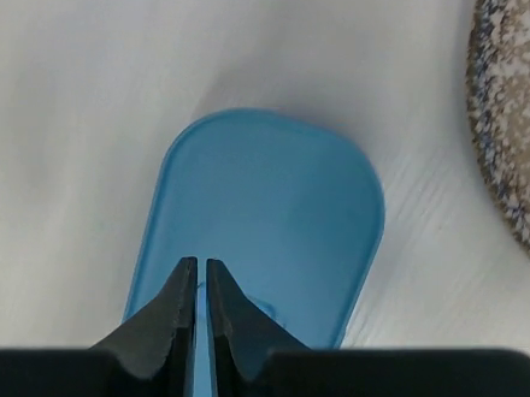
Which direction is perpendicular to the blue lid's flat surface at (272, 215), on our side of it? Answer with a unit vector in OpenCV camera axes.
x=-0.20, y=0.16, z=-0.97

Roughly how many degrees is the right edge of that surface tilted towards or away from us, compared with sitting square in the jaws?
18° towards

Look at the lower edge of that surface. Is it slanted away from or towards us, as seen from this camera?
away

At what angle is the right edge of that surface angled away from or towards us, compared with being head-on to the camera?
11° towards

